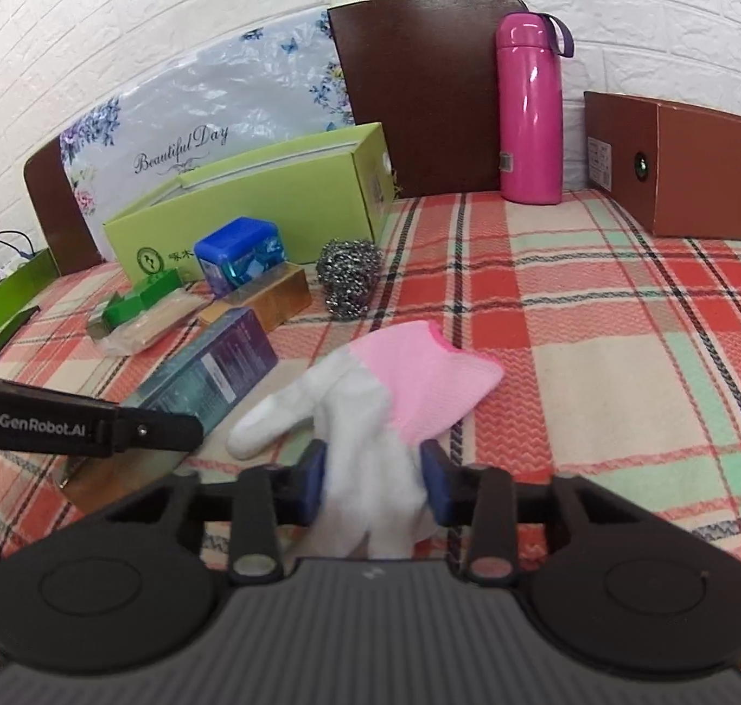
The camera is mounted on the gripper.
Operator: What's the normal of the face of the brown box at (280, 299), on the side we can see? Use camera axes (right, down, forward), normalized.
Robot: (0.74, 0.24, -0.63)
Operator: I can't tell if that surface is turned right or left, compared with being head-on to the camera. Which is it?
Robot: Right.
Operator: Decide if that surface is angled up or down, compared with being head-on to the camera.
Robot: Down.
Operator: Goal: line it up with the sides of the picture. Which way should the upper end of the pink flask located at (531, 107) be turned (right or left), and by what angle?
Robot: Turn it 1° left.
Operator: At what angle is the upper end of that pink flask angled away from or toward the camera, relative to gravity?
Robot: 13° away from the camera.
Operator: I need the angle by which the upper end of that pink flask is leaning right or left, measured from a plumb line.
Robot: 6° right.
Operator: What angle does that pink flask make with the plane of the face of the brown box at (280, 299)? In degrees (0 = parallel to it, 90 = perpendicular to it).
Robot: 5°.
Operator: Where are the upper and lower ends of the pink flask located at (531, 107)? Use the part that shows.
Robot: (529, 12) and (527, 204)
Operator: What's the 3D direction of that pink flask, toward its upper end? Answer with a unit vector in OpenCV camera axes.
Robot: (-0.03, -0.86, -0.50)
